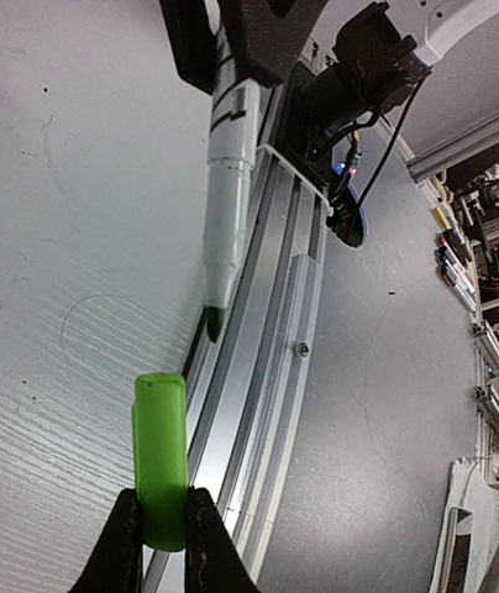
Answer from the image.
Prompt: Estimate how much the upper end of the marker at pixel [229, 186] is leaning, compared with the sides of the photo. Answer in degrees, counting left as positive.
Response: -4

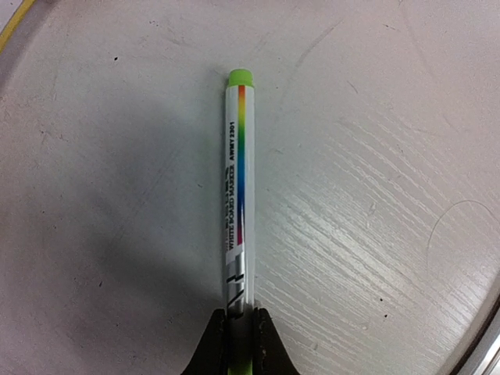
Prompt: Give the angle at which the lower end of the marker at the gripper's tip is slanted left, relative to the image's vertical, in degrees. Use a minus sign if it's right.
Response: 0

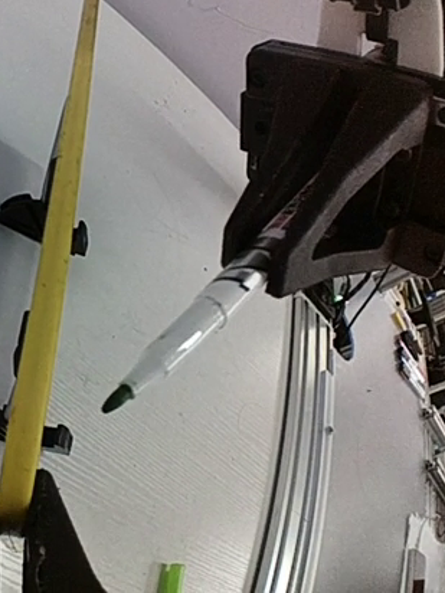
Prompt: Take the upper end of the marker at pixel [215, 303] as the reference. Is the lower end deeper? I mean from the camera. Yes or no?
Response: No

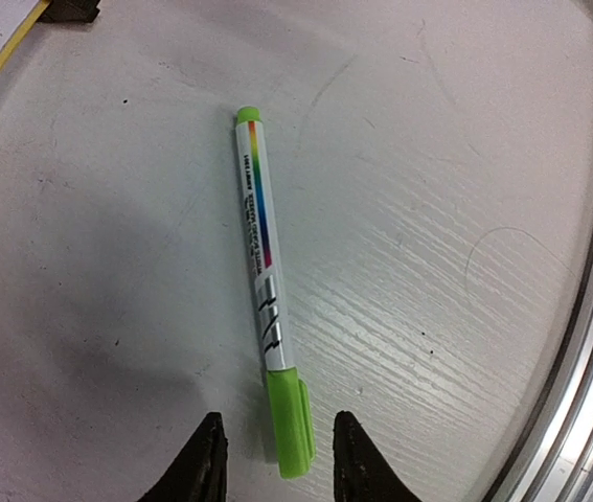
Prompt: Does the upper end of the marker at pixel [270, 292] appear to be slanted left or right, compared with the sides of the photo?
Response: Left

